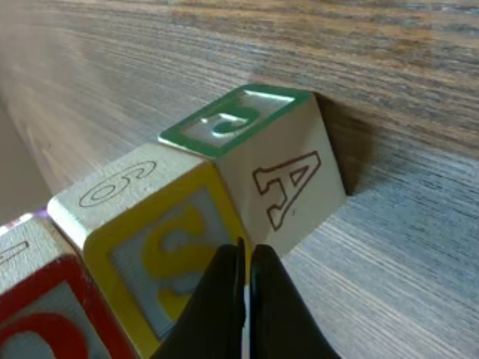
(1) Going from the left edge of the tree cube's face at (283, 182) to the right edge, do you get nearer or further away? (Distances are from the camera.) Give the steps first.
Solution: Normal (right, down, forward): x=0.59, y=0.24, z=-0.77
Result: further away
